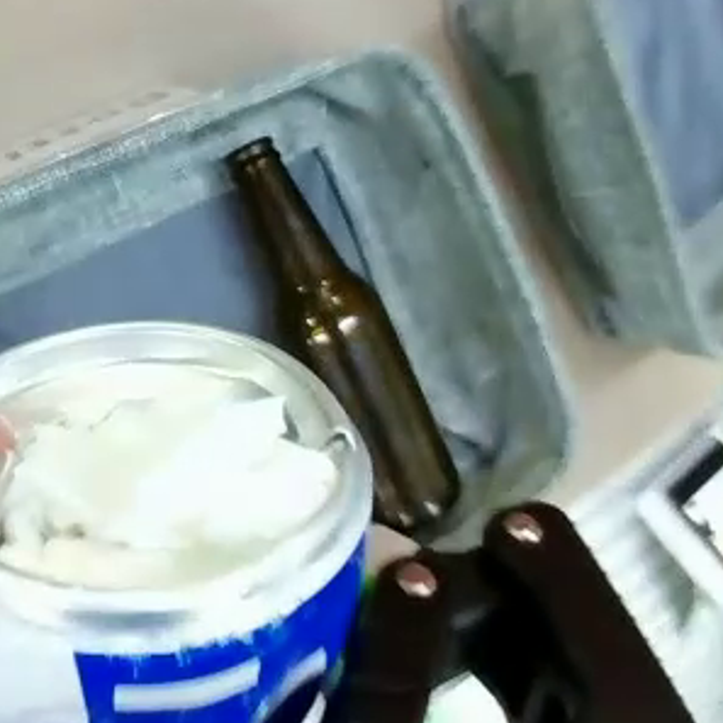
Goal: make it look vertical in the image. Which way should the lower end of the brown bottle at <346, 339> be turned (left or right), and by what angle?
turn it left by 29 degrees
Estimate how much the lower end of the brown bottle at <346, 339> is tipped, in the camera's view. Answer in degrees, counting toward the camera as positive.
-5
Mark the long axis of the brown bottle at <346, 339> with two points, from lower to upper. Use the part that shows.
<448, 532> and <238, 150>
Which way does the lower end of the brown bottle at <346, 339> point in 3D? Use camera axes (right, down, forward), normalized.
(0.48, 0.87, 0.11)
